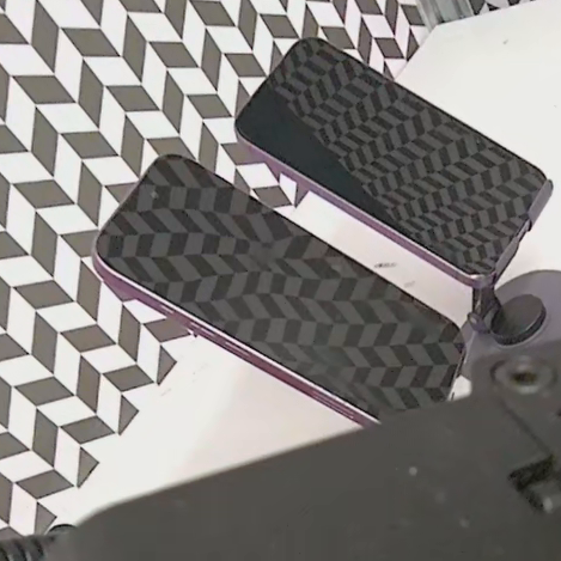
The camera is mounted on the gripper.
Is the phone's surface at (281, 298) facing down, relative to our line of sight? no
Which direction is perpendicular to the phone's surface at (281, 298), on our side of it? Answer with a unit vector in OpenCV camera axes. x=0.28, y=-0.59, z=-0.76
